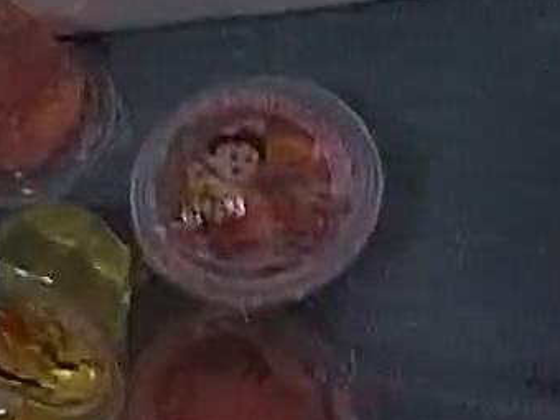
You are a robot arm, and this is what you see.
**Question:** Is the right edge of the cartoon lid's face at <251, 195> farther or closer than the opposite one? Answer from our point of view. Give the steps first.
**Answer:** Normal (right, down, forward): (-0.17, -0.40, -0.90)
Result: closer

